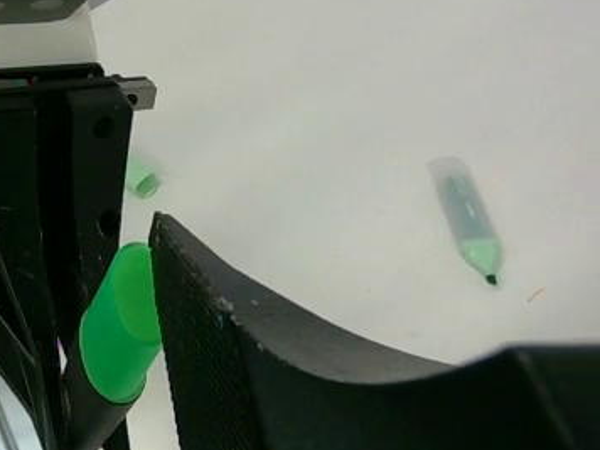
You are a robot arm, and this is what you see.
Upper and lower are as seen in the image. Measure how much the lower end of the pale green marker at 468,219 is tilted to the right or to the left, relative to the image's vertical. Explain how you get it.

Ends: lower 495,284; upper 443,158
Result: 22° right.

